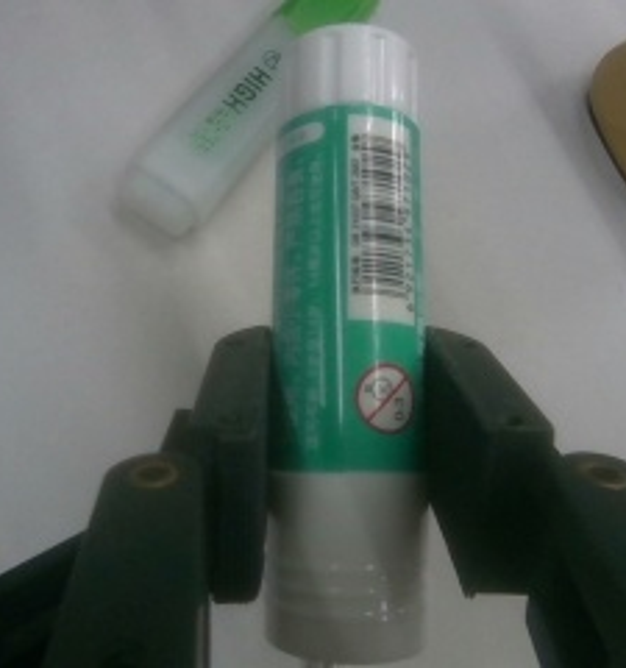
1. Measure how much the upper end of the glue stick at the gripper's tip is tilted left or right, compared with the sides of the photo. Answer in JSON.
{"direction": "none", "degrees": 0}
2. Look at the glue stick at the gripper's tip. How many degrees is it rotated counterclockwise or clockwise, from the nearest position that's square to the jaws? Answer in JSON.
{"direction": "clockwise", "degrees": 1}
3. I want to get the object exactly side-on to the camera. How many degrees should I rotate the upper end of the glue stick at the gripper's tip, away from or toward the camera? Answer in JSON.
{"turn": "toward", "degrees": 13}
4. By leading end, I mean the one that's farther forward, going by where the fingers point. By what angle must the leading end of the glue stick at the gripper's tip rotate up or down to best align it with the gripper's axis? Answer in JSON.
{"turn": "down", "degrees": 61}
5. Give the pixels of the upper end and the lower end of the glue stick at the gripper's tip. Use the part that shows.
(349, 25) and (346, 666)
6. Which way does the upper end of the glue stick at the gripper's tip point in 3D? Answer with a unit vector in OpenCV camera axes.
[0.02, -0.98, 0.20]
